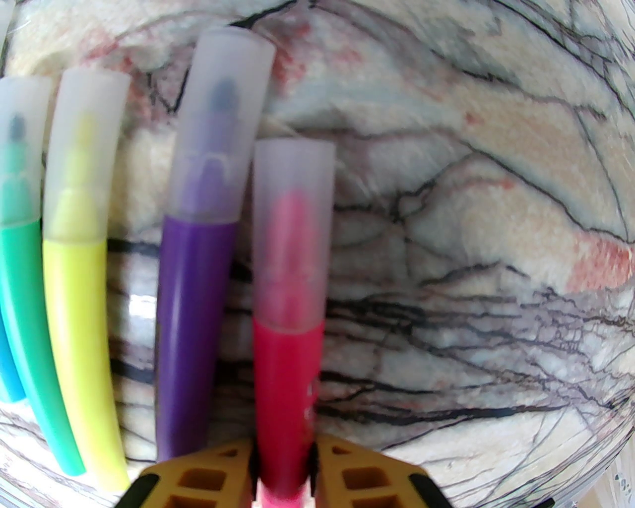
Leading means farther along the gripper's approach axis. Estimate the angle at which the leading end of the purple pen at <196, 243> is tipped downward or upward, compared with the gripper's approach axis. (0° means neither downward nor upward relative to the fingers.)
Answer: Up by 74°.
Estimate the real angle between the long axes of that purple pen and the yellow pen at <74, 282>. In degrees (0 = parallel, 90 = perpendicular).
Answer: 3°.
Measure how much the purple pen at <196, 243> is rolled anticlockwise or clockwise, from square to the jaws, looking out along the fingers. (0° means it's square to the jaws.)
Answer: Clockwise by 11°.
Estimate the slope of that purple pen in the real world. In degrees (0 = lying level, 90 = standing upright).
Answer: 6°.
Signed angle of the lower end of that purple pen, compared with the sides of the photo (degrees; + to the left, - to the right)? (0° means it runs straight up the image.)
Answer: 8
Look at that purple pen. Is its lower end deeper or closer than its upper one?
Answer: Deeper.
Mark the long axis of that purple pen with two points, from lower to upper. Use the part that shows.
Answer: <182, 463> and <240, 28>
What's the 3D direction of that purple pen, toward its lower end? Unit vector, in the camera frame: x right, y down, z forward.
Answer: [-0.20, 0.97, 0.16]
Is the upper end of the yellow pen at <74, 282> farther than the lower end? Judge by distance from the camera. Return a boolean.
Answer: False
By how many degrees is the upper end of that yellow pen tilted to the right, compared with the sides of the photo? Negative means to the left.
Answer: -3
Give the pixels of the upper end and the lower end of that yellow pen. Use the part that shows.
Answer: <95, 68> and <116, 491>
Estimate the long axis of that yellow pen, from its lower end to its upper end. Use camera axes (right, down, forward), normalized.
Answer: [0.17, -0.96, -0.21]
